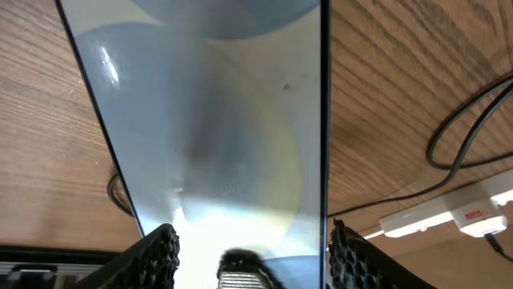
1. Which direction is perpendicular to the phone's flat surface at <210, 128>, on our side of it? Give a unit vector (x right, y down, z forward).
[-0.05, 0.43, -0.90]
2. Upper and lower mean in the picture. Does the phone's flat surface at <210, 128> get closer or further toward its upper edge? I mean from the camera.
closer
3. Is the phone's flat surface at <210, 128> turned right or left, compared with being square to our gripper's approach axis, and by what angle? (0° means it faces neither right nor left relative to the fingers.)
left by 3°
